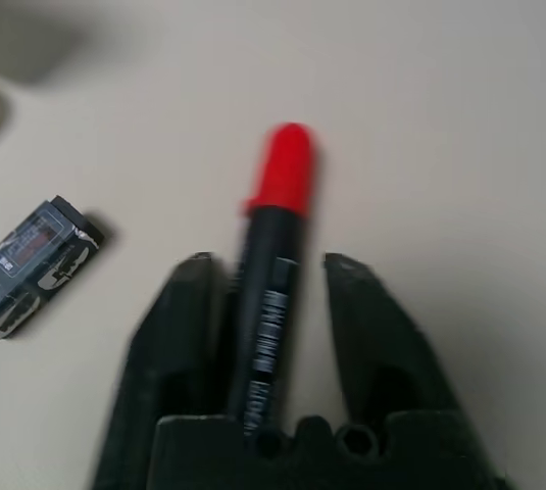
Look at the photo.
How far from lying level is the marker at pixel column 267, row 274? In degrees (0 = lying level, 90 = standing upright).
3 deg
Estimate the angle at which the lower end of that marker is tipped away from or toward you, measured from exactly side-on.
22 deg toward
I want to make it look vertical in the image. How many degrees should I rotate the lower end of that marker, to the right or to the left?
turn it 10 deg right
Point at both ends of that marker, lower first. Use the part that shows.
column 240, row 432 and column 292, row 123
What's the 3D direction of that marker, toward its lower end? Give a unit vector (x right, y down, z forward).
x=-0.15, y=0.91, z=-0.39
